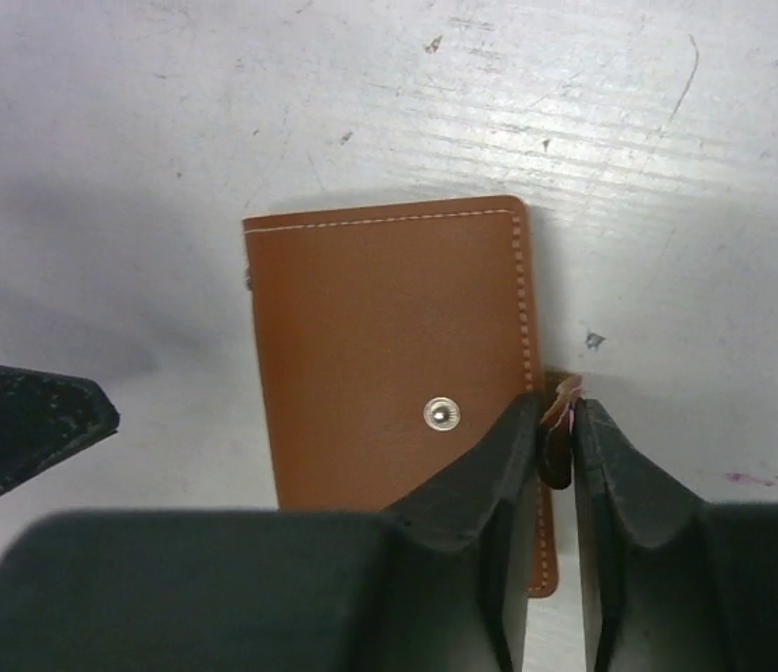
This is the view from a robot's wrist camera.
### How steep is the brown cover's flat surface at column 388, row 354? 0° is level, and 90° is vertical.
0°

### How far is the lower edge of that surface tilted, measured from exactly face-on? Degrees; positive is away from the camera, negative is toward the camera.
12

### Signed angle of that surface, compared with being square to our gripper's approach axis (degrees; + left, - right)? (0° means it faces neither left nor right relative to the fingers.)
11

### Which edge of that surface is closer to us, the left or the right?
Right

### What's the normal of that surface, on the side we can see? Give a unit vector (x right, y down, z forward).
x=-0.41, y=0.17, z=-0.90

